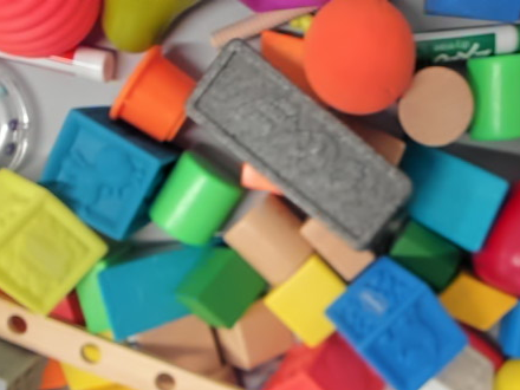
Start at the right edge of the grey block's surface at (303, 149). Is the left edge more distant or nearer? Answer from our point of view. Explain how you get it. Normal (right, down, forward): (-0.25, -0.05, -0.97)
Result: more distant
